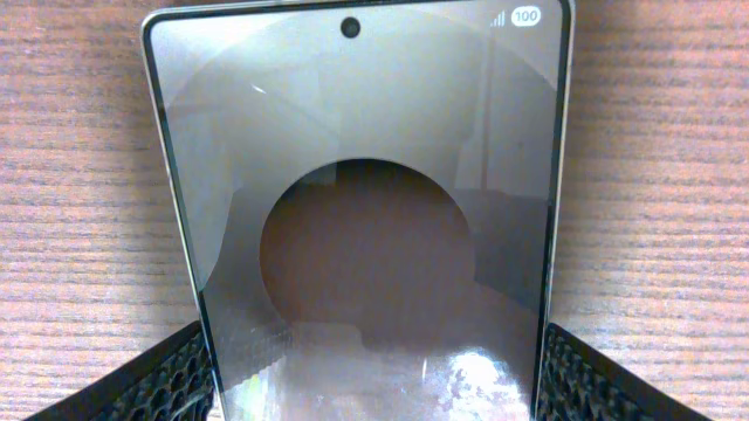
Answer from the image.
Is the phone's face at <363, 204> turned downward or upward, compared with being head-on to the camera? Down
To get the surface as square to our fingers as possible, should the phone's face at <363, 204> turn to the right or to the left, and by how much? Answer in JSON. {"turn": "right", "degrees": 1}
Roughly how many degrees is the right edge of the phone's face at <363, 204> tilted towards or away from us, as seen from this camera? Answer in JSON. {"direction": "towards", "degrees": 3}
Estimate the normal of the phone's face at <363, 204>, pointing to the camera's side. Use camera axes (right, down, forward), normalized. [-0.02, 0.30, -0.95]
